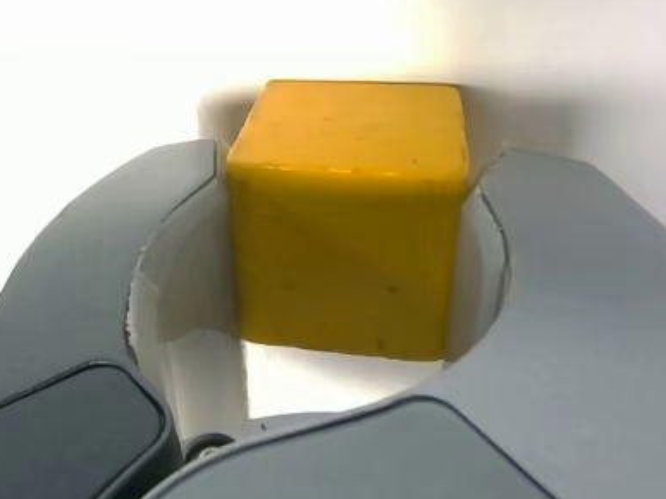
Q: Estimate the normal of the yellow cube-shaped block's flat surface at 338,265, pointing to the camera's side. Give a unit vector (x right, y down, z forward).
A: x=-0.13, y=0.51, z=-0.85
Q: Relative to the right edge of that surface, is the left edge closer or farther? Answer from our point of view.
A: farther
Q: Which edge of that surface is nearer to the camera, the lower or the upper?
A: the upper edge
